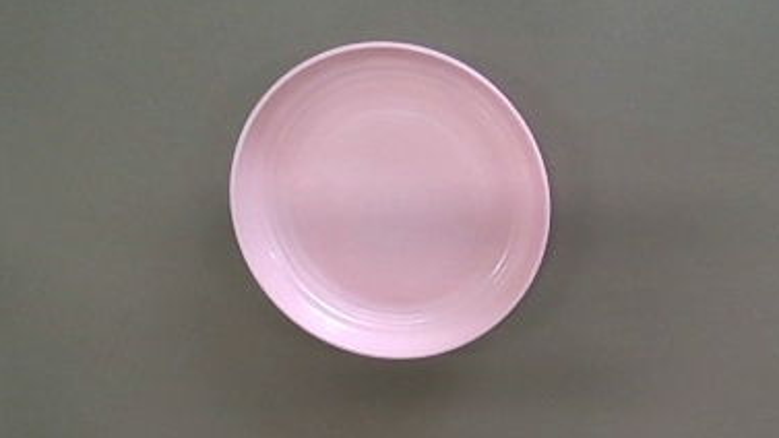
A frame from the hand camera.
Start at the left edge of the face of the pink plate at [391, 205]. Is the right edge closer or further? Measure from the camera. closer
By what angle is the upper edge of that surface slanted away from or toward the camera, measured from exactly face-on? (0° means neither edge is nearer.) toward by 13°
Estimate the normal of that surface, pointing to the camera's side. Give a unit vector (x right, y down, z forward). x=-0.14, y=0.23, z=-0.96
